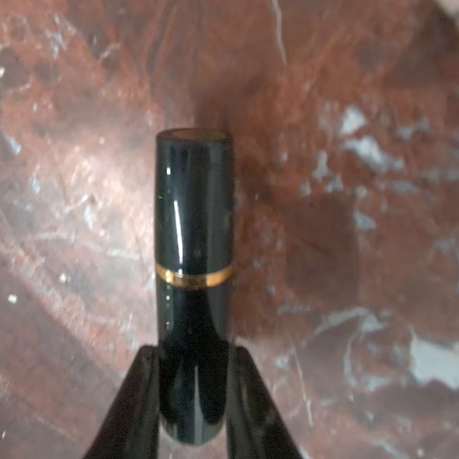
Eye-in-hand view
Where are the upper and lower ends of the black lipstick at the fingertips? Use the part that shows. <191, 128> and <193, 444>
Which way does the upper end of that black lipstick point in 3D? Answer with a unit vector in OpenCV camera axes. (0.03, -0.93, -0.36)
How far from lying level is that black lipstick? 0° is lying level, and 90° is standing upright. 4°
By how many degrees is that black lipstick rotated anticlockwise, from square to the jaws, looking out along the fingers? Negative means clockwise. 1
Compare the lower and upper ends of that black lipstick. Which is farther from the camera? lower
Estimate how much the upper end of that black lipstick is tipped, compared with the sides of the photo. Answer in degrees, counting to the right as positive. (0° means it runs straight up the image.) 0
